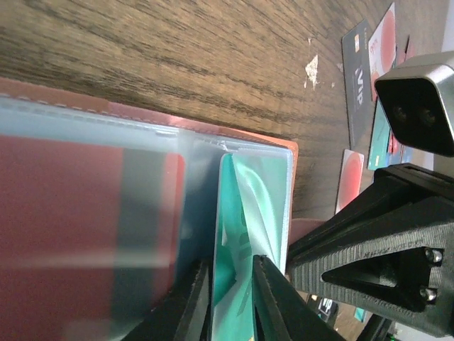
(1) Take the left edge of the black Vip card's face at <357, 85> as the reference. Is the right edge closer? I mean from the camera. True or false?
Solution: False
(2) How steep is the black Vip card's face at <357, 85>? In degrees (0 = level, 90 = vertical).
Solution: 0°
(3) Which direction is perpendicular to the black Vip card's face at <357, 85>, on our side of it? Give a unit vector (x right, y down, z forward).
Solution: x=0.75, y=0.12, z=-0.65
